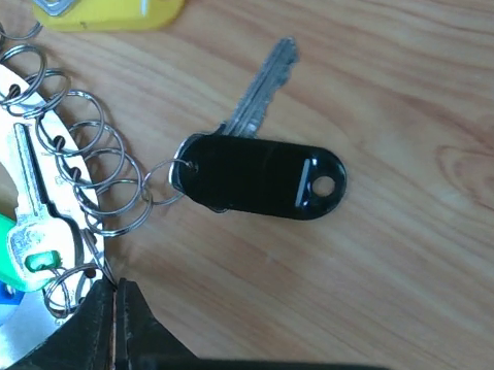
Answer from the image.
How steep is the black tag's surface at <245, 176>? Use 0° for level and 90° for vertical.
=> 2 deg
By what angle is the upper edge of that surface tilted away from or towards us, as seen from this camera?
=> towards by 7 deg
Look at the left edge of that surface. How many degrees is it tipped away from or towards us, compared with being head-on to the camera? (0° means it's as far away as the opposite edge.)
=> away by 3 deg
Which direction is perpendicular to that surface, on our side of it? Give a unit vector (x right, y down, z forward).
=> x=-0.05, y=0.14, z=-0.99
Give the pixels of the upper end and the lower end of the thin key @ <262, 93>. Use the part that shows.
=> <294, 39> and <232, 142>
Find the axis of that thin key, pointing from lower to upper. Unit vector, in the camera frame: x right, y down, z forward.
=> x=0.51, y=-0.85, z=-0.12
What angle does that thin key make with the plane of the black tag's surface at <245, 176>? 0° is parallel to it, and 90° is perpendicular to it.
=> 2 deg
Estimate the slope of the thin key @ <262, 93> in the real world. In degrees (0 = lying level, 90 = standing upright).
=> 1 deg
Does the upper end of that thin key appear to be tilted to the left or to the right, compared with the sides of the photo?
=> right
